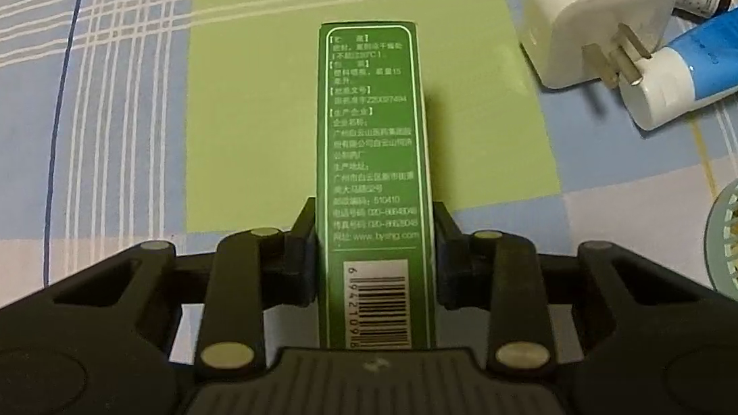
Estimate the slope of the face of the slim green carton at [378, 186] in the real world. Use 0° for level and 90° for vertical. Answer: 5 degrees
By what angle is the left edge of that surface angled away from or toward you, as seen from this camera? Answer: toward by 1 degree
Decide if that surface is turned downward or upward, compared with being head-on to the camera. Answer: up
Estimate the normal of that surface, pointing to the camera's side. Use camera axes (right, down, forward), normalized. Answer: [0.00, -0.22, -0.98]
